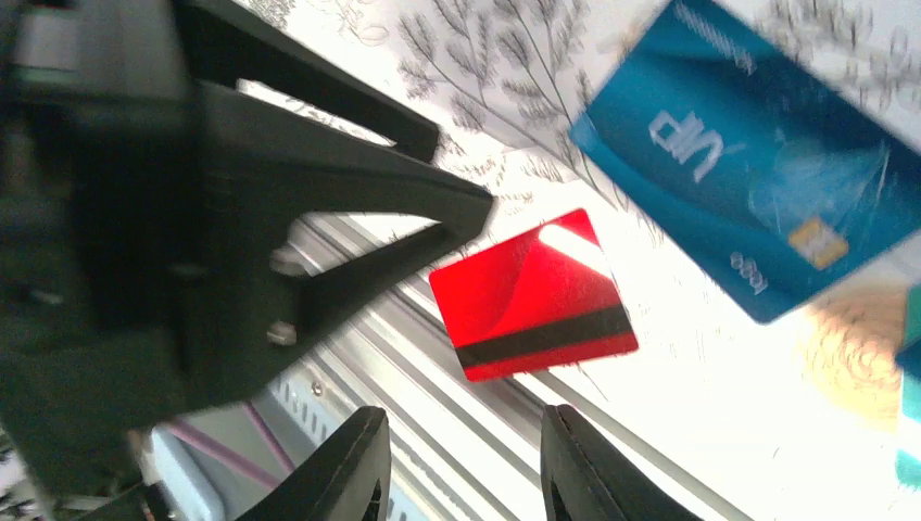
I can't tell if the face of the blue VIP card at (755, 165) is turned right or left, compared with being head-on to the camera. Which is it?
left
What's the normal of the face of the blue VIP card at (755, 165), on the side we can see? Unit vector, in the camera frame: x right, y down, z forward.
[-0.64, 0.20, -0.74]
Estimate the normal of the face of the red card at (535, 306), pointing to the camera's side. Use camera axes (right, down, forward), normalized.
[-0.64, 0.20, -0.75]
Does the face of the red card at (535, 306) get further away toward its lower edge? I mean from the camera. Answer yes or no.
yes
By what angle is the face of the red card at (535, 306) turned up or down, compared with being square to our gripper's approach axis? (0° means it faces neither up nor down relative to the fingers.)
11° up
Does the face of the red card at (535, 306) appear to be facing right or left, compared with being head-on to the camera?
left
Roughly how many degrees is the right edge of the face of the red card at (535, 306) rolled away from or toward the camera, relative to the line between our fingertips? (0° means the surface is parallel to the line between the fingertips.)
37° toward the camera
